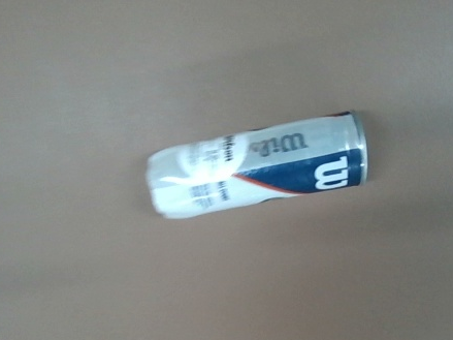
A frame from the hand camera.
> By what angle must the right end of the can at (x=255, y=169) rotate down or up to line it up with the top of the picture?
Turn it 13 degrees down.
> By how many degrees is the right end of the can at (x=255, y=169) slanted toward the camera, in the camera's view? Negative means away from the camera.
3
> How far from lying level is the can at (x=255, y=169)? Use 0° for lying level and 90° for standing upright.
1 degree.
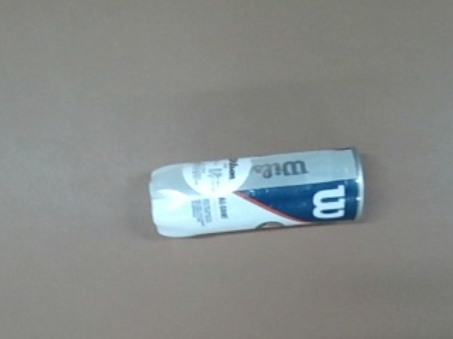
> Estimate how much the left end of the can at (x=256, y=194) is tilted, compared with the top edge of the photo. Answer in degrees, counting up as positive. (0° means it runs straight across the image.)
-6
